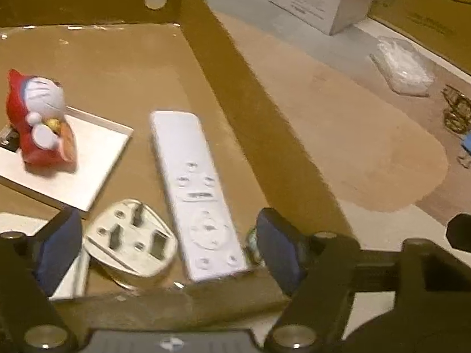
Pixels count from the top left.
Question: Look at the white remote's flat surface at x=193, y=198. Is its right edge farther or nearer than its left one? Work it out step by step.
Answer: Normal (right, down, forward): [0.28, -0.58, -0.76]
Result: farther

